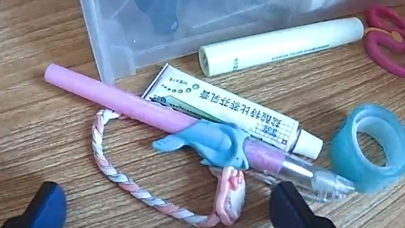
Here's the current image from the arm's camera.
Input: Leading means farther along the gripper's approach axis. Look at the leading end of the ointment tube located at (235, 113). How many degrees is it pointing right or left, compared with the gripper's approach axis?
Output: left by 63°
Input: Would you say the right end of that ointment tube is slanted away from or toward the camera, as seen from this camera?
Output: toward
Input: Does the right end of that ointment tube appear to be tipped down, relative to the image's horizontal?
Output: yes
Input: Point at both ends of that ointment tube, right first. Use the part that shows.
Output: (321, 149) and (149, 77)
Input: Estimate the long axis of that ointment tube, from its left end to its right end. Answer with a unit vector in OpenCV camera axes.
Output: x=0.89, y=0.38, z=-0.23
